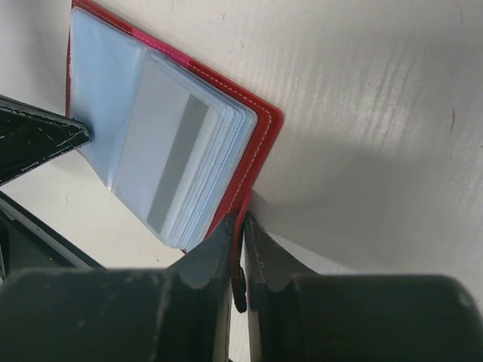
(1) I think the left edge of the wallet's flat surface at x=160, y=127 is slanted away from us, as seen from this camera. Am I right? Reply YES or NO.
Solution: YES
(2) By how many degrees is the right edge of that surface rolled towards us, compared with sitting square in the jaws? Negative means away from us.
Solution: 34
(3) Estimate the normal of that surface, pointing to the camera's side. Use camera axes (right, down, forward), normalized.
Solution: (-0.56, 0.19, -0.81)
